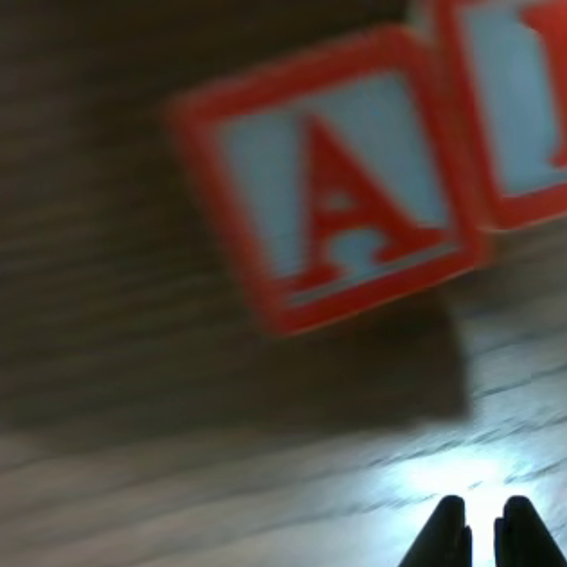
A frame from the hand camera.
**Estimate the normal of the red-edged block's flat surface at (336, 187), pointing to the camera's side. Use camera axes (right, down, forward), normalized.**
[-0.15, 0.21, -0.97]

